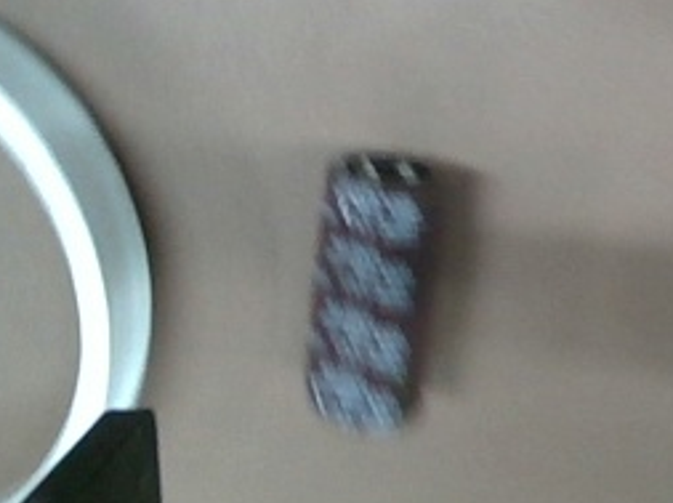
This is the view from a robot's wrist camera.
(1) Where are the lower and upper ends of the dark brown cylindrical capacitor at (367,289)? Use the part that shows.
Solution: (355,431) and (379,153)
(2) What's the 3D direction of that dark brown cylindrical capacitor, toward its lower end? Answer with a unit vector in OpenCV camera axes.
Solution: x=-0.06, y=0.93, z=0.35
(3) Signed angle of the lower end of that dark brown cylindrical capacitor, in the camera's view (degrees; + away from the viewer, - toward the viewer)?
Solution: 23
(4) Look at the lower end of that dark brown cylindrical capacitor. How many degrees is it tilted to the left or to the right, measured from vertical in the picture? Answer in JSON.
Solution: {"direction": "left", "degrees": 5}
